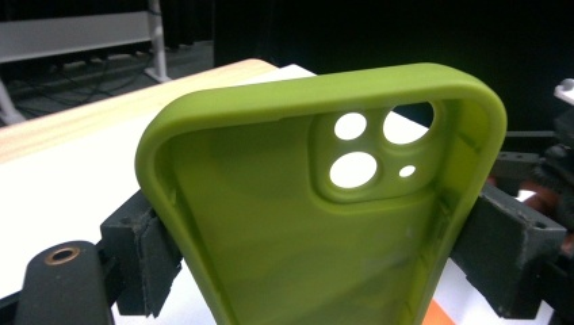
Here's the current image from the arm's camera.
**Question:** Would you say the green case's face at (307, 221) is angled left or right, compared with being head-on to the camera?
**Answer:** right

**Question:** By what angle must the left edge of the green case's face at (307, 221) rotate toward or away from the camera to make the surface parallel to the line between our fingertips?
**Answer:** turn it away from the camera by 6°

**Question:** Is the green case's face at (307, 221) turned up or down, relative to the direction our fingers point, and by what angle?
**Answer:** down by 15°

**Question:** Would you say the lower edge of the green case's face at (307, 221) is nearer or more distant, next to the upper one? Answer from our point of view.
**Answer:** more distant

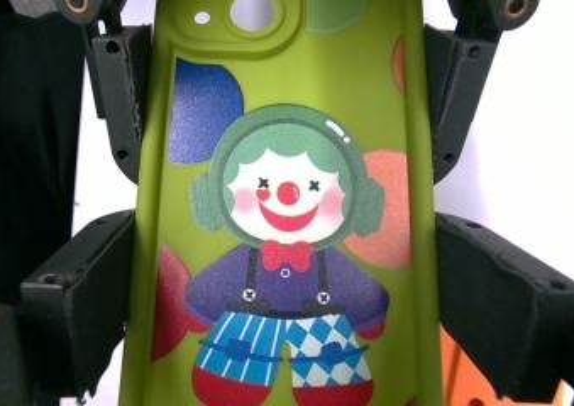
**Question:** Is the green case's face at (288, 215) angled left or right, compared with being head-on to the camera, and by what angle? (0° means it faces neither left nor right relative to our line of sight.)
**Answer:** right by 7°

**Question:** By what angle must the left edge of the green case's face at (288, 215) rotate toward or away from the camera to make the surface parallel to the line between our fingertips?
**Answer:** 0°

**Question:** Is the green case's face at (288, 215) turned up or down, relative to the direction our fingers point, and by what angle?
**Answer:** up by 26°

